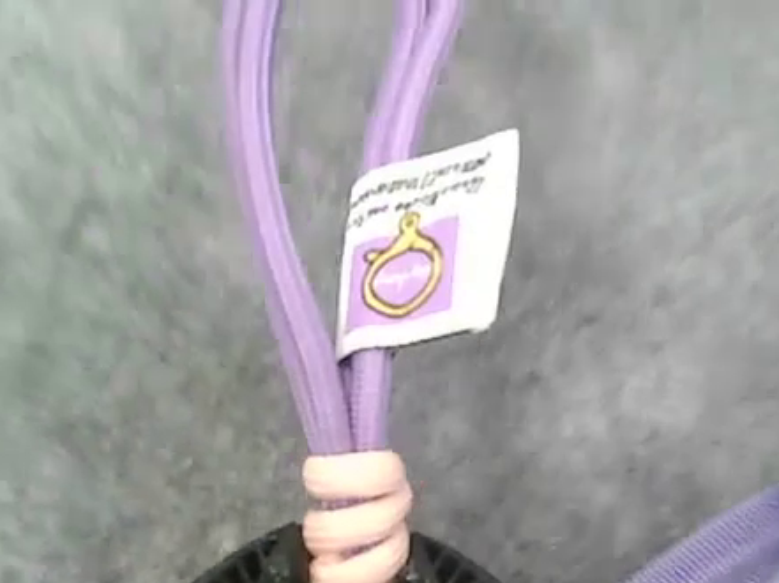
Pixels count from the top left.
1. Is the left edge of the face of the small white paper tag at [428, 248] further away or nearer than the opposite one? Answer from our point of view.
further away
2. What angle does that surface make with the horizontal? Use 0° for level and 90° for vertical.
33°
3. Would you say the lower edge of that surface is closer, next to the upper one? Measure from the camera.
yes
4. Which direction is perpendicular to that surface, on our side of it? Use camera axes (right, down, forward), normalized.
[-0.48, -0.26, -0.84]
